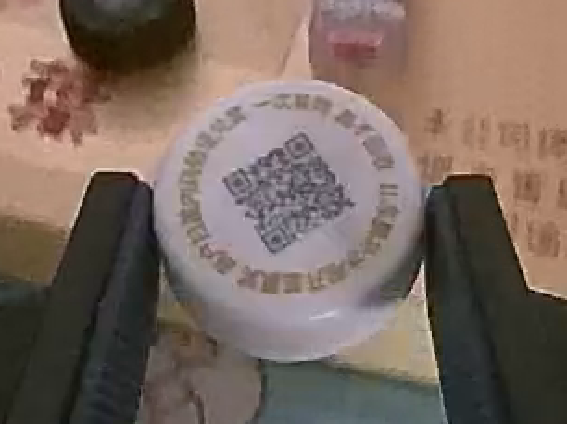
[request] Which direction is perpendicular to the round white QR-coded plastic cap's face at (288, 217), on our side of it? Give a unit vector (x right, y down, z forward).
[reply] (-0.05, -0.37, -0.93)
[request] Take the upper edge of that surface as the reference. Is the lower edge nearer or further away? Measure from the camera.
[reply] Nearer
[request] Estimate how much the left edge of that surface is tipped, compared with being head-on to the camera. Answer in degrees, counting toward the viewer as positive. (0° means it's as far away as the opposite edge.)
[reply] -3
